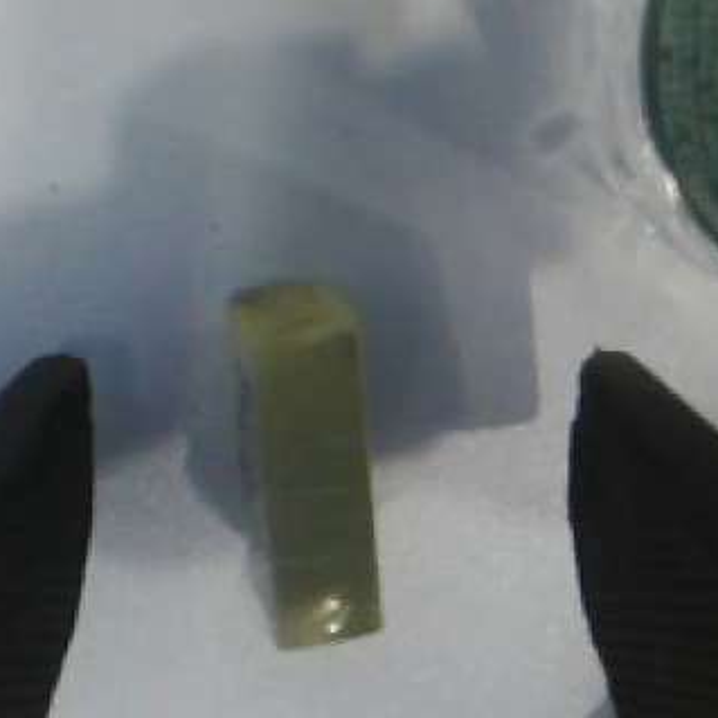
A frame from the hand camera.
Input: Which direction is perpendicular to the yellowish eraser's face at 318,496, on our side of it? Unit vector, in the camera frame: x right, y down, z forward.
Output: (0.16, 0.27, -0.95)
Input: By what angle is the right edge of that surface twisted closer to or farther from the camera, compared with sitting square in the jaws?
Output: 7 degrees farther from the camera
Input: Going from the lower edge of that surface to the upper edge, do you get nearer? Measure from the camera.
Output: yes
